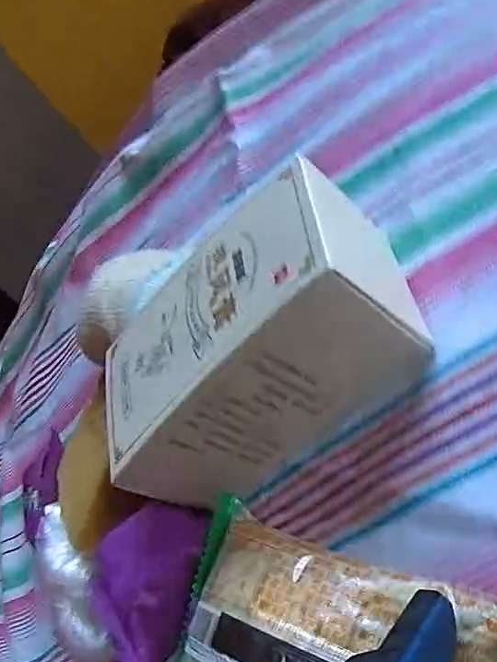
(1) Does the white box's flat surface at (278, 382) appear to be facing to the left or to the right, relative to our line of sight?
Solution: Right.
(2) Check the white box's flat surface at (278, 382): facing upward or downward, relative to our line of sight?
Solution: Down.
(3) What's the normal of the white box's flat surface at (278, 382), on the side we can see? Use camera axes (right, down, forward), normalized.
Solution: [0.11, 0.67, -0.73]
